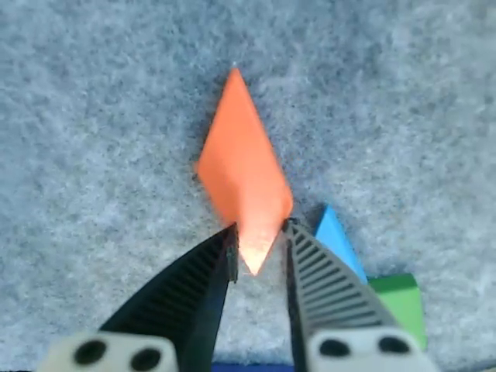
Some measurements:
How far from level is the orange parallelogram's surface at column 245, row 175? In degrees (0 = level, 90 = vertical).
1 degree

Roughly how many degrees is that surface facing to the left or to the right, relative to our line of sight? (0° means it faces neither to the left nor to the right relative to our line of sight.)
Left by 6 degrees

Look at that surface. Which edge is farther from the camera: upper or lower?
Lower

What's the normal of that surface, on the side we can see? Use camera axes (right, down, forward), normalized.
x=-0.09, y=0.45, z=-0.89

